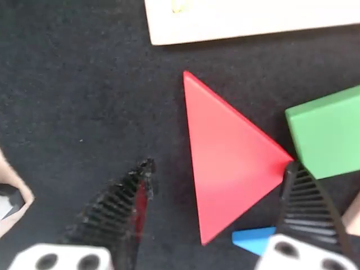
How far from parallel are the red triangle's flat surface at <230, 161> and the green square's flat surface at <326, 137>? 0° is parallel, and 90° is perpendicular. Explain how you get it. Normal (right, down, forward): x=-0.16, y=0.44, z=-0.88
Other normal: x=-0.19, y=0.42, z=-0.89
Result: 3 degrees
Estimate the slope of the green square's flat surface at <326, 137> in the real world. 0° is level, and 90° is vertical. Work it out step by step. Normal (right, down, forward): x=-0.19, y=0.42, z=-0.89
Up: x=-0.16, y=0.47, z=-0.87
Result: 3 degrees
